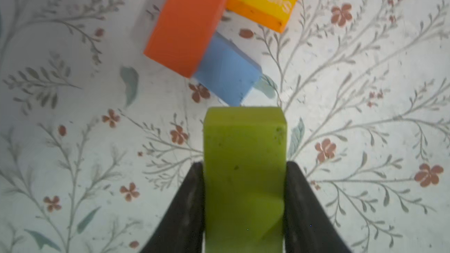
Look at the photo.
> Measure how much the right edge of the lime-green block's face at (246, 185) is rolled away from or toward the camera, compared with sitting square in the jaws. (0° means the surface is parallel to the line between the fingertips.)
1 degree toward
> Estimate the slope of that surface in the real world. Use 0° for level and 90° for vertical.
3 degrees
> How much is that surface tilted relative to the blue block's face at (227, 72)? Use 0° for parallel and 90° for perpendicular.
3 degrees
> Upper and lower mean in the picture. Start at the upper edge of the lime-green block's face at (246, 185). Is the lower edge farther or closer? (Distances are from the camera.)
farther
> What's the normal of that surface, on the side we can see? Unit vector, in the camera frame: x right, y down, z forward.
[-0.09, 0.41, -0.91]
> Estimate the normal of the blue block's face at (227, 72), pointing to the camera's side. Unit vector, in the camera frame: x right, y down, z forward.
[-0.13, 0.45, -0.88]
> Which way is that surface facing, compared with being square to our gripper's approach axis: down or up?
up
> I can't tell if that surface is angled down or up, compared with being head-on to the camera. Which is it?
down
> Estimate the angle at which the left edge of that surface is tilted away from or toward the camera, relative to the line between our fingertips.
3 degrees away
